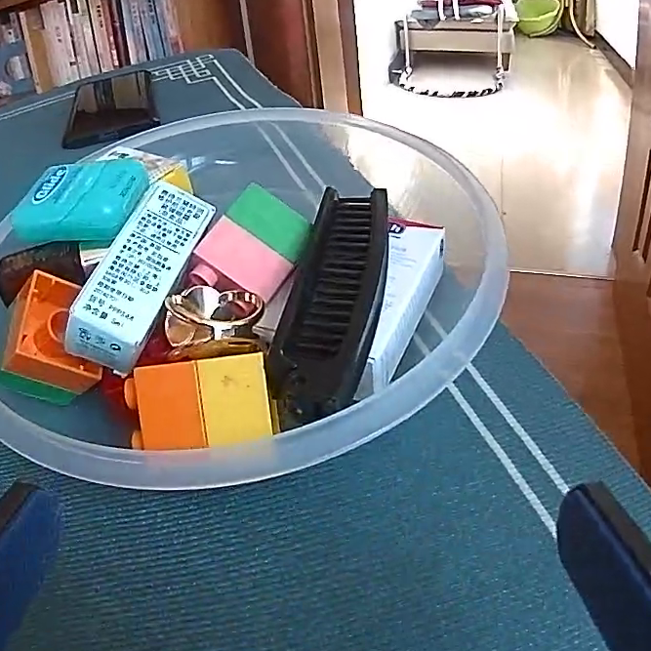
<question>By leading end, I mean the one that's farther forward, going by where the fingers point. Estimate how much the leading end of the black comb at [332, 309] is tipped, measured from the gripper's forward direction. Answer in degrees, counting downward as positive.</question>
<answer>-32</answer>
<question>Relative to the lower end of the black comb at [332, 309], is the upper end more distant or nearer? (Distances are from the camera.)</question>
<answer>more distant</answer>
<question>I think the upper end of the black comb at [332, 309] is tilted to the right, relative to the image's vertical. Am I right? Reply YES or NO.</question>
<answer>YES</answer>
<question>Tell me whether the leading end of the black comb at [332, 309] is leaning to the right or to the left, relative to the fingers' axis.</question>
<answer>to the right</answer>
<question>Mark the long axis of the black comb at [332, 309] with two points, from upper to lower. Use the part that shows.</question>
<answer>[368, 184] and [295, 434]</answer>
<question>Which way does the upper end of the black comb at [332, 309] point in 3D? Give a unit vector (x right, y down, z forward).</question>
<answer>[0.21, -0.72, 0.66]</answer>
